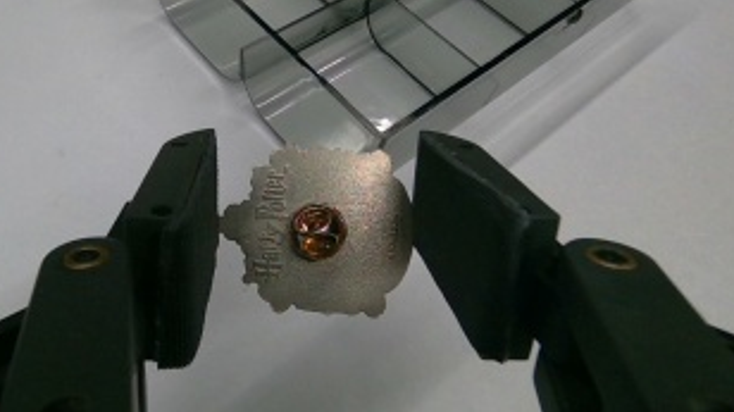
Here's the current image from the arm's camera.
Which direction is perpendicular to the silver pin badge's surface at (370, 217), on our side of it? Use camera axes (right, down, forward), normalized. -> x=0.11, y=-0.02, z=-0.99
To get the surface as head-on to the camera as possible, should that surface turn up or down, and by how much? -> 0°
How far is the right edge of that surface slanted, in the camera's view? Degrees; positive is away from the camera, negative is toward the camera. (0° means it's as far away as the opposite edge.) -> 7
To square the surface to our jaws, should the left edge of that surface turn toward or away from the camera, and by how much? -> Turn it toward the camera by 3°
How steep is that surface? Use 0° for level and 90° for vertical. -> 28°
